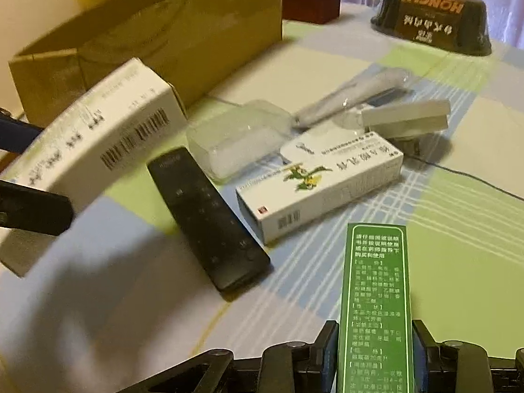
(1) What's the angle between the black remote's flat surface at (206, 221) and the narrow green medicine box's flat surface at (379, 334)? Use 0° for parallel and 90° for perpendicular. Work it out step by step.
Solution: Normal (right, down, forward): x=-0.15, y=-0.68, z=-0.72
Other normal: x=-0.22, y=-0.69, z=-0.69
Result: 4°
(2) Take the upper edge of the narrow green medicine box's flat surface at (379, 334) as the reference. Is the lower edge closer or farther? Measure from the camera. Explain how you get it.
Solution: Normal (right, down, forward): x=-0.22, y=-0.69, z=-0.69
Result: Closer
